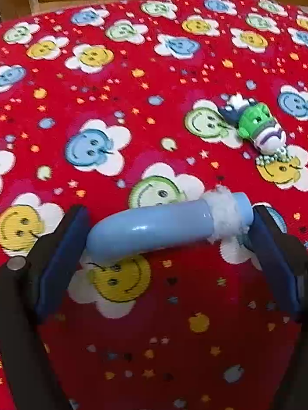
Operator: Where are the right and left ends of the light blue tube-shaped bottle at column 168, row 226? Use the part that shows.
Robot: column 251, row 205 and column 84, row 242
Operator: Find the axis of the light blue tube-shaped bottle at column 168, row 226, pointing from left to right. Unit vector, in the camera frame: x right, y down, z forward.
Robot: [0.98, -0.21, 0.06]
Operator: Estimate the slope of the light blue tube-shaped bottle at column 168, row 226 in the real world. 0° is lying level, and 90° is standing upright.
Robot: 2 degrees.
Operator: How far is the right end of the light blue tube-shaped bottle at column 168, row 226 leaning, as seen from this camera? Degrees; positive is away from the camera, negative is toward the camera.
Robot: 6
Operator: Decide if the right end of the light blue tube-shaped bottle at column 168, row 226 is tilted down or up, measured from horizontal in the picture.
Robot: Up.
